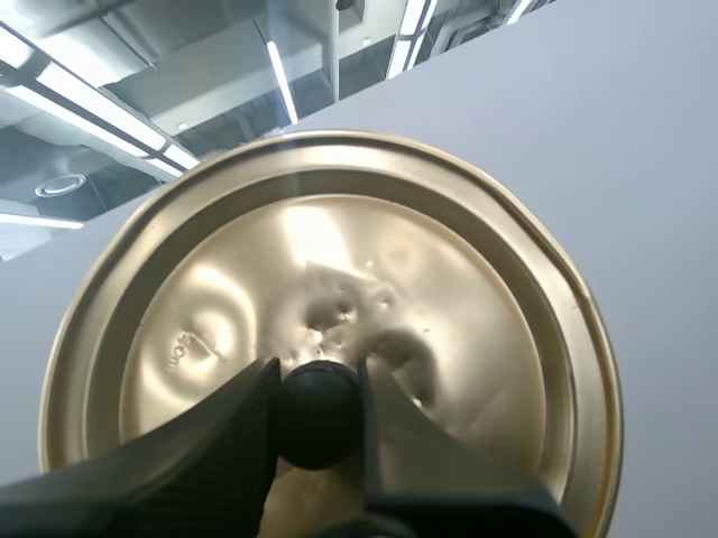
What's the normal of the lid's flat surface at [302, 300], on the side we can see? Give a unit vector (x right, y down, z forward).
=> (-0.03, -0.19, -0.98)
